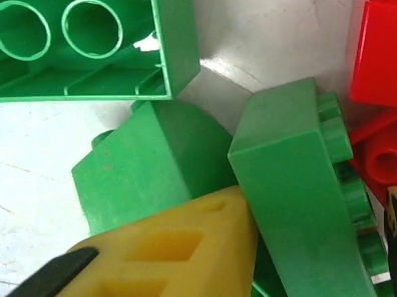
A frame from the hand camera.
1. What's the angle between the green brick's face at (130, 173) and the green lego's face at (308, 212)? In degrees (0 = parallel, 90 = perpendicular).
32°
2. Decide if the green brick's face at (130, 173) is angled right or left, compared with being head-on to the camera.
left
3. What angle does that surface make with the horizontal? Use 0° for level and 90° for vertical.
33°
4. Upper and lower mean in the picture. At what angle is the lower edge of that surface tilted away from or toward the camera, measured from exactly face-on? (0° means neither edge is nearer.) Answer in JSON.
{"direction": "away", "degrees": 6}
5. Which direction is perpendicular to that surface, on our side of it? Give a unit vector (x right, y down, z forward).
(-0.64, 0.05, -0.77)
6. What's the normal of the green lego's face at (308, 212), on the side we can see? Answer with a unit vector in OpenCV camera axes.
(-0.28, 0.47, -0.84)
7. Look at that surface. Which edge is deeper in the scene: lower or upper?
the lower edge
